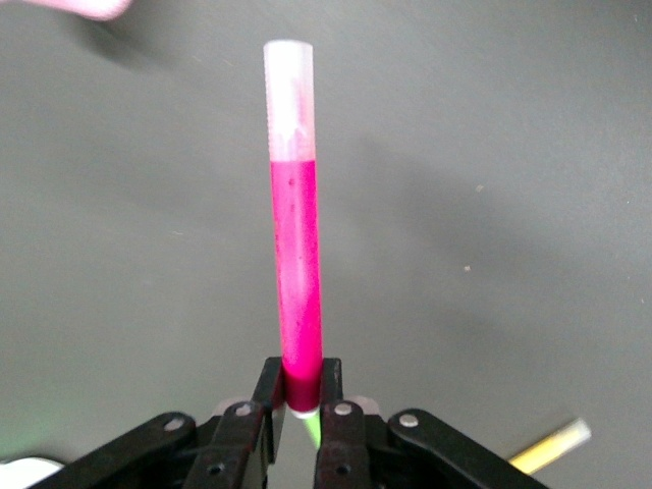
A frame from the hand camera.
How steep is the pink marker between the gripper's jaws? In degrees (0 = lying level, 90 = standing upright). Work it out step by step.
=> Ends: upper 286,41; lower 306,417
Axis, lower to upper (right, down, forward): x=-0.04, y=-0.98, z=-0.19
Up: x=-0.17, y=0.36, z=-0.92
Result: 10 degrees
